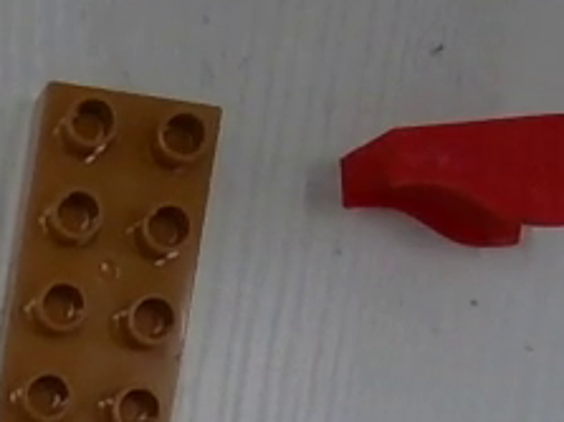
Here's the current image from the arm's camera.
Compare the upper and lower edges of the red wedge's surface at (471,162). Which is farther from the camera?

upper

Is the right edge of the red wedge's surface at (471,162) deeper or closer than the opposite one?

deeper

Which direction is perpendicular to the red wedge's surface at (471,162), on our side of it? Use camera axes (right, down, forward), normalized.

(0.42, -0.24, -0.88)

